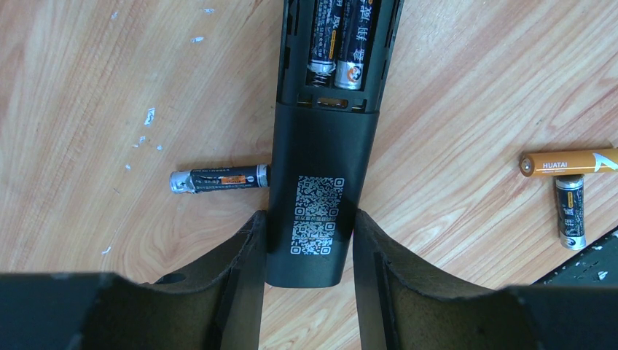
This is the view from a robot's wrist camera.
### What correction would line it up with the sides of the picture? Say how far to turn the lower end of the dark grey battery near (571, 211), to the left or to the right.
Turn it left by 4 degrees.

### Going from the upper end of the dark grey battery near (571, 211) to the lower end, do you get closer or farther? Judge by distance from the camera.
Farther.

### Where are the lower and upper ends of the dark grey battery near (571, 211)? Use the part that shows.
(573, 249) and (569, 175)

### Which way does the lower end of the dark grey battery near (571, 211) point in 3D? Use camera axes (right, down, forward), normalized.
x=0.40, y=0.82, z=0.41

